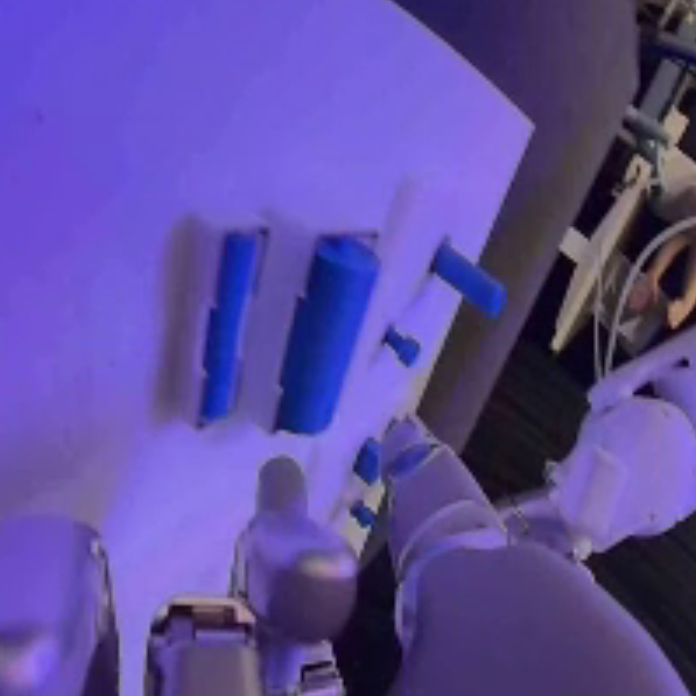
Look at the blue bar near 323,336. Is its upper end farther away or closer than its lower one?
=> Closer.
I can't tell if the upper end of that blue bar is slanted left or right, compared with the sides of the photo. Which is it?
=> Right.
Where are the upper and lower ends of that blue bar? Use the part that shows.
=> 351,236 and 298,434
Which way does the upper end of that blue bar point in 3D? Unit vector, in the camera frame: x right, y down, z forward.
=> [0.30, -0.80, -0.52]
